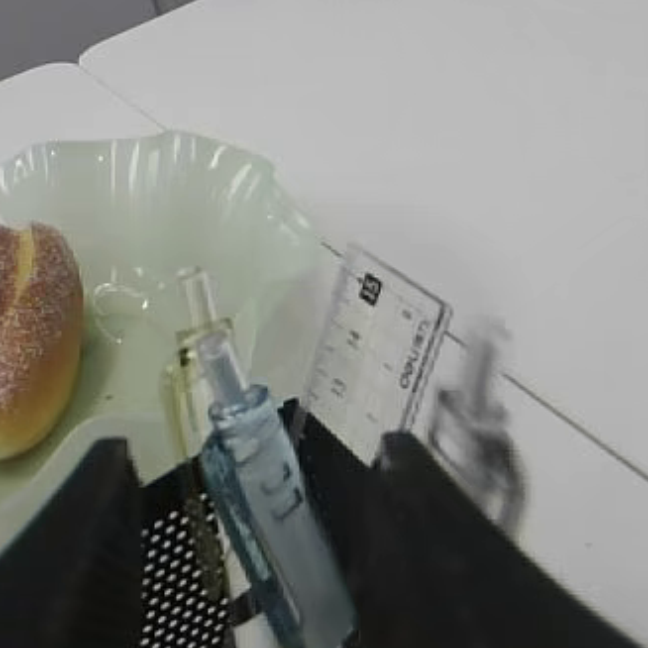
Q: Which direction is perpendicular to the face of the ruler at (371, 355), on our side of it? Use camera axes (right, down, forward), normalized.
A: (-0.75, 0.05, -0.66)
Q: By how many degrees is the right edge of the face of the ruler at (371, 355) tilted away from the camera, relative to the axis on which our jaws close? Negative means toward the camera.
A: -54
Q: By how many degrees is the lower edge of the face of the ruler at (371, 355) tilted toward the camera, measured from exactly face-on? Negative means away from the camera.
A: -6
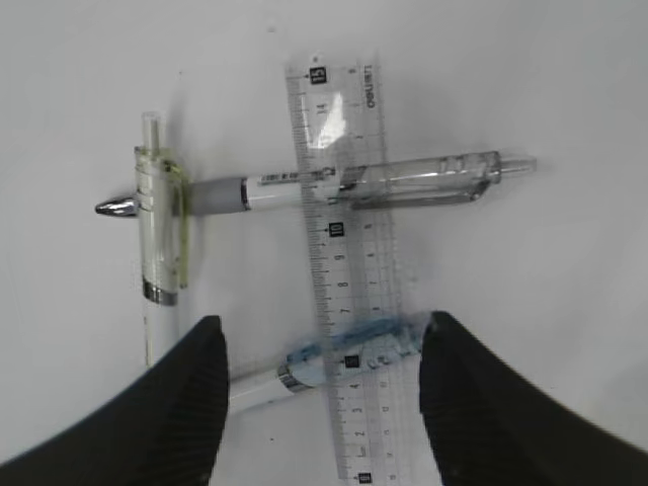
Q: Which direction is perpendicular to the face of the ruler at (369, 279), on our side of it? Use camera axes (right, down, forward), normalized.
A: (-0.09, 0.30, -0.95)
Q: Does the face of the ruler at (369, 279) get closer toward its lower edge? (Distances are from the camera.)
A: Nope
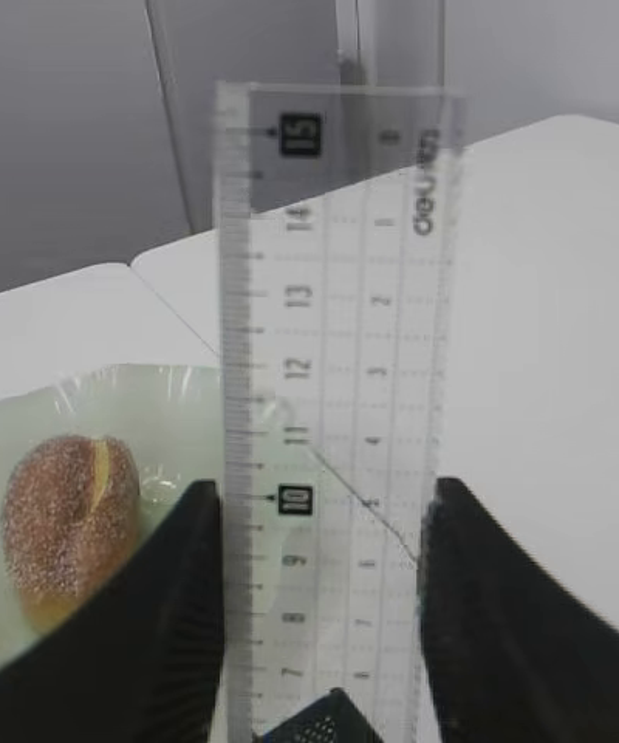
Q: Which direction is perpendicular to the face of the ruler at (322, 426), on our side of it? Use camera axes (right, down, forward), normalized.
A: (0.01, 0.34, -0.94)
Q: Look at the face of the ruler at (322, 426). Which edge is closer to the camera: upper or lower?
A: The upper edge
